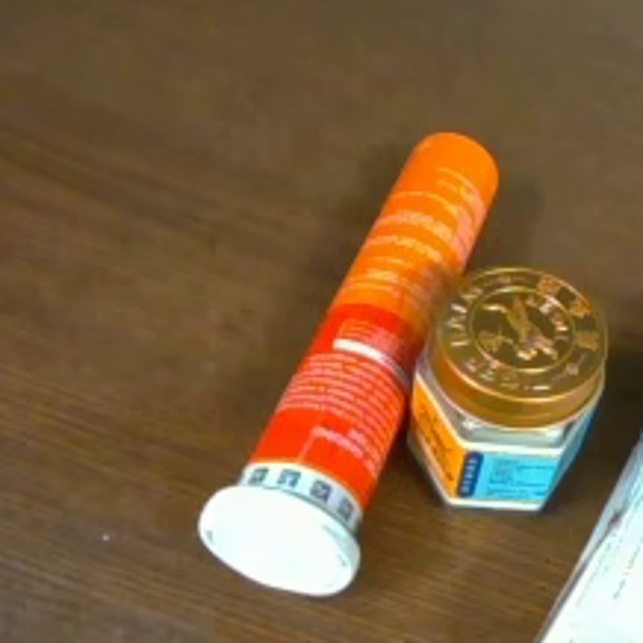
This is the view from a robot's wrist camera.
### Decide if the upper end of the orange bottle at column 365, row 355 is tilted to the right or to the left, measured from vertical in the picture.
right

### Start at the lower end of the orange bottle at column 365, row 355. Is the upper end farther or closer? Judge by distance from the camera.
farther

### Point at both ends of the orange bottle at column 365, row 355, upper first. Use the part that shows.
column 466, row 138 and column 260, row 582

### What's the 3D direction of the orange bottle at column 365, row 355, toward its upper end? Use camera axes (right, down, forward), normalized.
x=0.36, y=-0.69, z=0.63

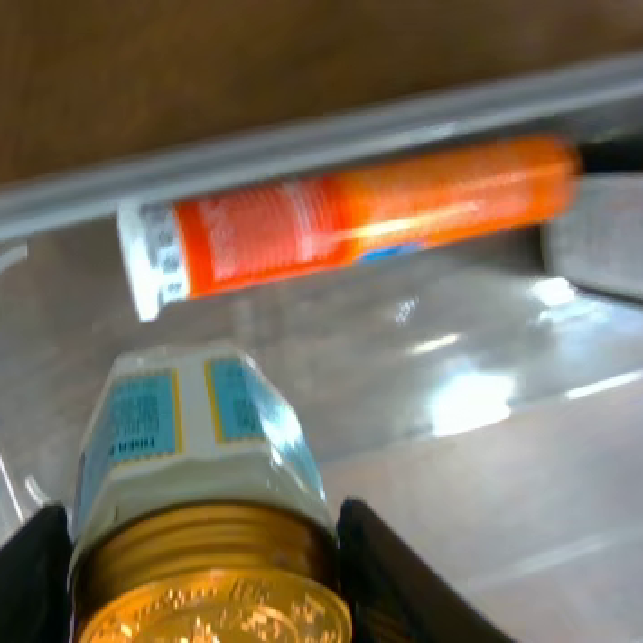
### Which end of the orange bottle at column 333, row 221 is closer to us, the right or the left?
left

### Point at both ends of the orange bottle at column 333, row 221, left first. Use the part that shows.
column 125, row 264 and column 578, row 172

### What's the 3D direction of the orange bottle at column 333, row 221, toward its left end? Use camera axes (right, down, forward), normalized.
x=-0.92, y=0.22, z=-0.34

